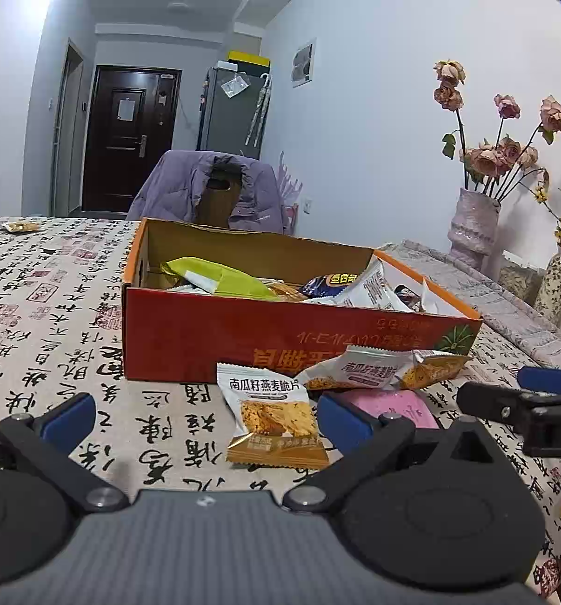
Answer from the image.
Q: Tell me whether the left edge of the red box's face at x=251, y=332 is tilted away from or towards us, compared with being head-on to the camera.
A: Towards
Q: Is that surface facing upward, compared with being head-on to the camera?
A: No
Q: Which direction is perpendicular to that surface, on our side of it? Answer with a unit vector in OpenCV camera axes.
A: (0.29, 0.46, -0.84)
